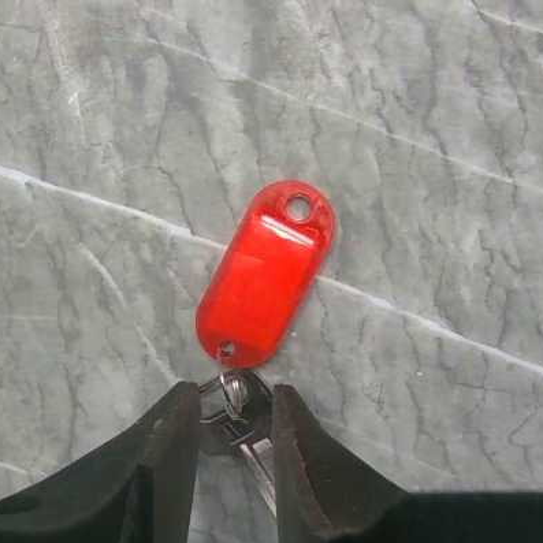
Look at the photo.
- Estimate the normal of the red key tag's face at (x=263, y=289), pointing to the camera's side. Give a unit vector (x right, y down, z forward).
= [-0.04, 0.04, -1.00]
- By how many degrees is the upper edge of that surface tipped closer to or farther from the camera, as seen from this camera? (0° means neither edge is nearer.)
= closer to the camera by 4 degrees
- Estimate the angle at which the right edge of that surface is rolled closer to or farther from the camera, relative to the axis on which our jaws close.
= closer to the camera by 4 degrees
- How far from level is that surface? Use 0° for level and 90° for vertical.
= 3 degrees
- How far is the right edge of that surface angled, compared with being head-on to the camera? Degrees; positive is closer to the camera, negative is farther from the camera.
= 3
